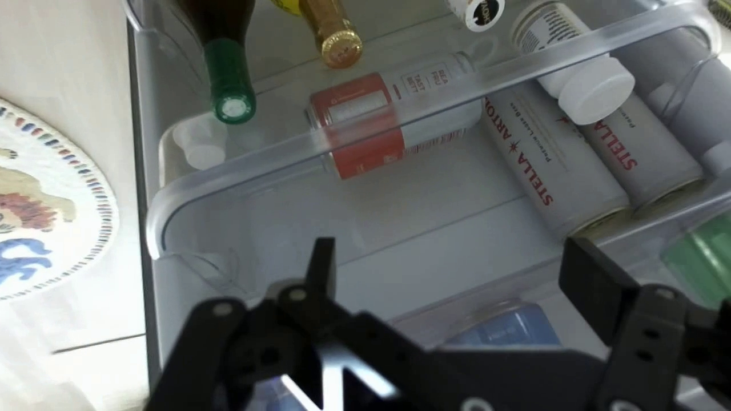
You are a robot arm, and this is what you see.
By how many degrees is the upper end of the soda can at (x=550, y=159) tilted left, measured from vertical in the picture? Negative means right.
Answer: 34
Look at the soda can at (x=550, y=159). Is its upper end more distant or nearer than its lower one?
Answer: more distant
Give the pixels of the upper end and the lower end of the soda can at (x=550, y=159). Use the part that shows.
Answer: (x=500, y=86) and (x=602, y=236)
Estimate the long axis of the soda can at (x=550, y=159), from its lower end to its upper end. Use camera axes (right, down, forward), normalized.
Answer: x=-0.37, y=-0.84, z=0.40
